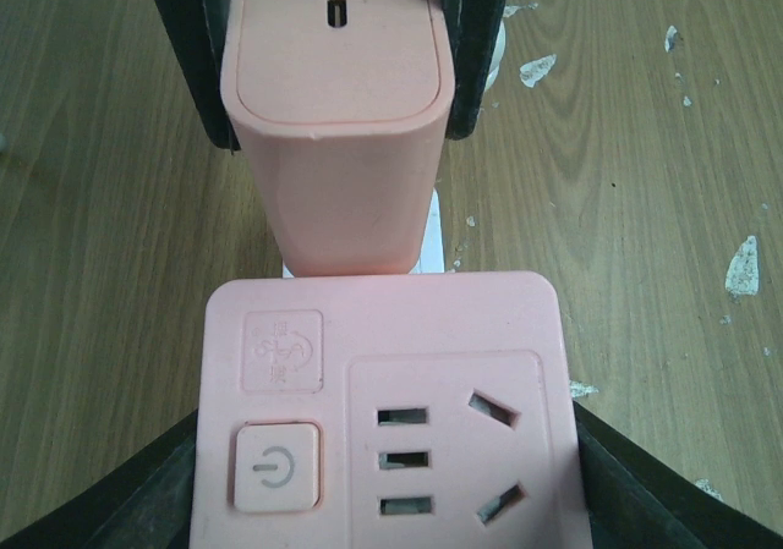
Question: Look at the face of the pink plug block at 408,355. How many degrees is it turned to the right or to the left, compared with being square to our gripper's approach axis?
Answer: 5° right

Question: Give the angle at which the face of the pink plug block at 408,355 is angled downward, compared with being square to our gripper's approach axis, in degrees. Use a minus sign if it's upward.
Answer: -43

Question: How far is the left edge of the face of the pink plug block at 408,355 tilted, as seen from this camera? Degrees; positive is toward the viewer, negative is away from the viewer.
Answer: 5

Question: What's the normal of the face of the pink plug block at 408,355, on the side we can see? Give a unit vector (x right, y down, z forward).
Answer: [0.06, -0.28, -0.96]

